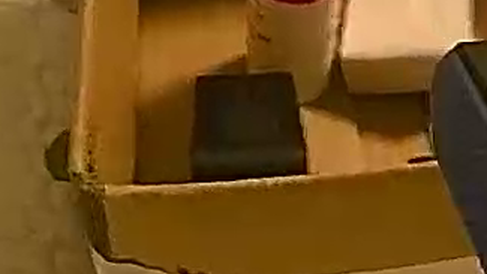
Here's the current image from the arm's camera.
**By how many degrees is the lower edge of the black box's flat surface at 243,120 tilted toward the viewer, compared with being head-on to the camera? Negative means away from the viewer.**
56

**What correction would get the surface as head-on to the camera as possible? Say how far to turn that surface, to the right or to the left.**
turn it 4° right

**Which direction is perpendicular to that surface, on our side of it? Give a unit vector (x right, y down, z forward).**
x=-0.04, y=-0.82, z=-0.57

